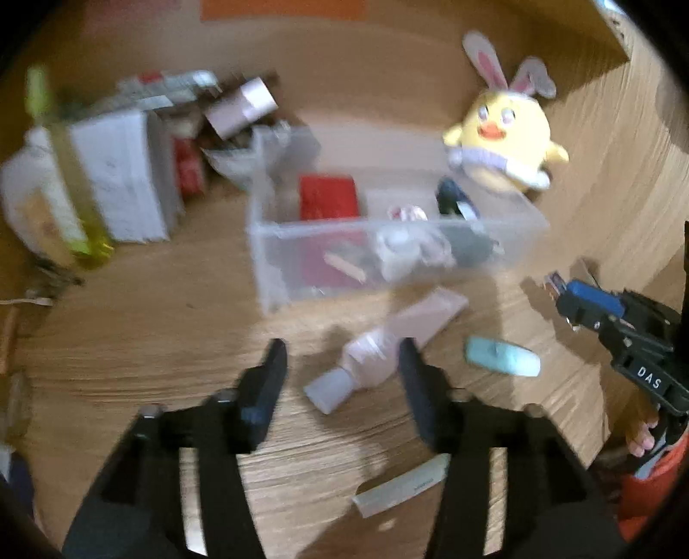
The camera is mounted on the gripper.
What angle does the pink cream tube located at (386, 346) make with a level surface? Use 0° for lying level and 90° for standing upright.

1 deg

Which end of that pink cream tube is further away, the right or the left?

Right

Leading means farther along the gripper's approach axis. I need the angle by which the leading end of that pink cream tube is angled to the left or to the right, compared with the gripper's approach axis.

53 deg right

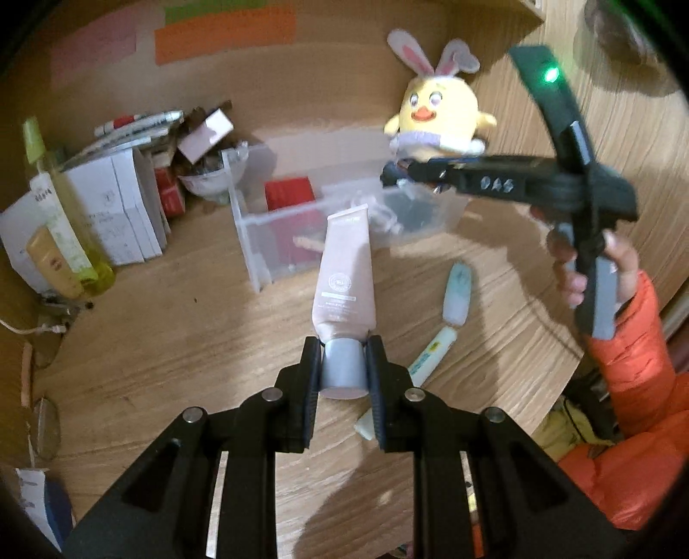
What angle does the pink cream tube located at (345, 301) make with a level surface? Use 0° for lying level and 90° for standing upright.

6 deg

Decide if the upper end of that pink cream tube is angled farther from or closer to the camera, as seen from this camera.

Farther

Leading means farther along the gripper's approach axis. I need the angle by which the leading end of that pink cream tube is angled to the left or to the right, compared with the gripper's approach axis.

2 deg right

